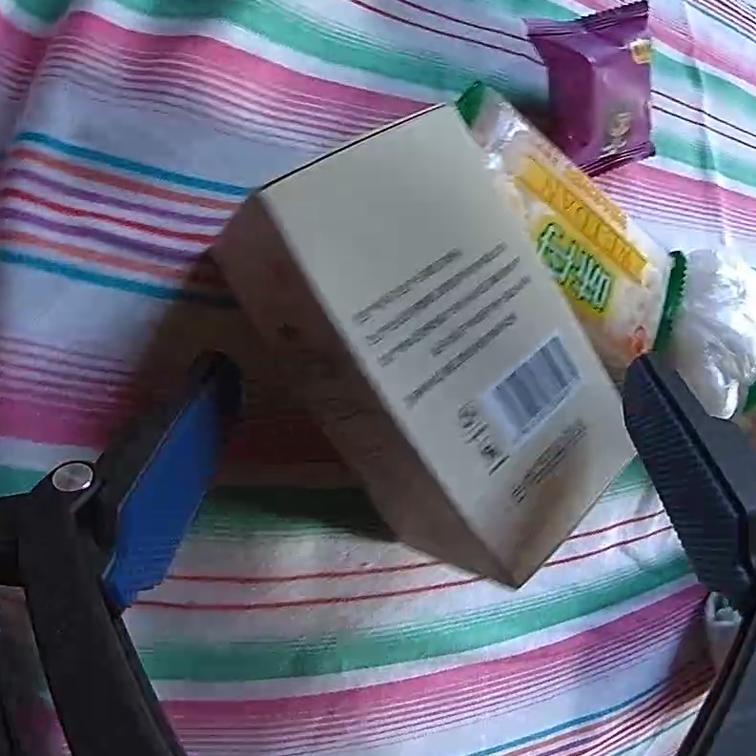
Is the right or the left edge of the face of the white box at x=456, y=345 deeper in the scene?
Right.

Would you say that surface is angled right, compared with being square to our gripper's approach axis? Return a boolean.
True

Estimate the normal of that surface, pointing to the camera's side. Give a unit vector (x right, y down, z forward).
x=0.41, y=-0.03, z=-0.91

